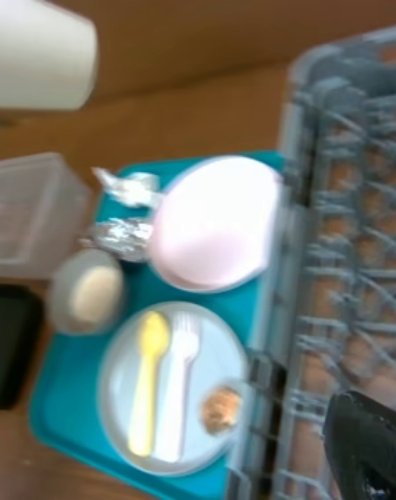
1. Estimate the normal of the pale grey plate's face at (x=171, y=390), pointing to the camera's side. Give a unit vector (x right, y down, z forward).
[-0.43, -0.41, -0.81]
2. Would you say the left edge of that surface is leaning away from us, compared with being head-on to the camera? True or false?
True.
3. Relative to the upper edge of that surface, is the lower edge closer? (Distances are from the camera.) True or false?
True.
